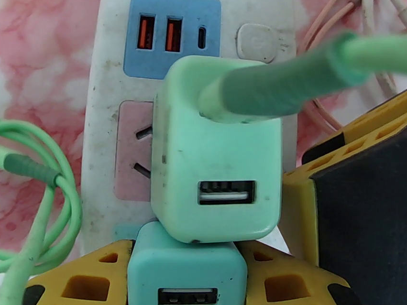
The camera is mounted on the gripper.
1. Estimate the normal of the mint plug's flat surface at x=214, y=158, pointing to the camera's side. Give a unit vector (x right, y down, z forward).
x=0.19, y=-0.04, z=-0.98
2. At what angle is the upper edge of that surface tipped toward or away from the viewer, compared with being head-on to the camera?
1° away.
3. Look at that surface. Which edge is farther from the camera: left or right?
Right.
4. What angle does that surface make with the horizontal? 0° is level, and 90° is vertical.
2°.
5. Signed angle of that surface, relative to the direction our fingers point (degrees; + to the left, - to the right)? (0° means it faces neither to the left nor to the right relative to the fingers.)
-5
